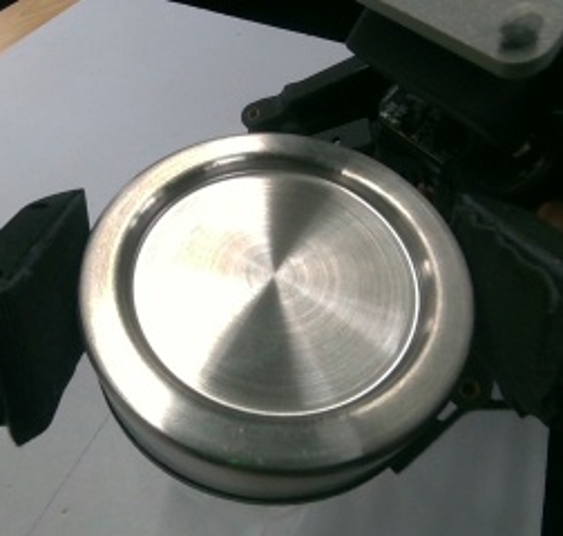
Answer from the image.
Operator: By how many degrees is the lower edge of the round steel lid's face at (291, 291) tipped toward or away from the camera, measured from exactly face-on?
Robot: toward by 29 degrees
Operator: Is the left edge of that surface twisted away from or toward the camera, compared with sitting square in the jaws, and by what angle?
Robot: toward by 1 degree
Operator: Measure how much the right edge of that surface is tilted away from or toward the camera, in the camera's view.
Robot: away by 7 degrees
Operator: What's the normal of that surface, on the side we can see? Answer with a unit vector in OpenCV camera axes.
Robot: (0.08, -0.52, -0.85)
